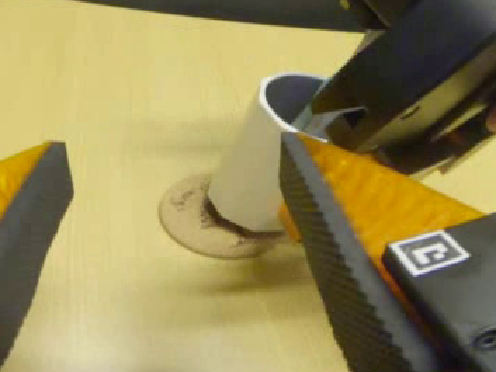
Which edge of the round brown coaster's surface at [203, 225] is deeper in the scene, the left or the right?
the right edge
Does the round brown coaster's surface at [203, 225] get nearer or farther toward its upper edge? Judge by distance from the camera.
farther
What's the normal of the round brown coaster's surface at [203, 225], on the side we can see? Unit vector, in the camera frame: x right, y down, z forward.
x=0.25, y=-0.63, z=-0.74
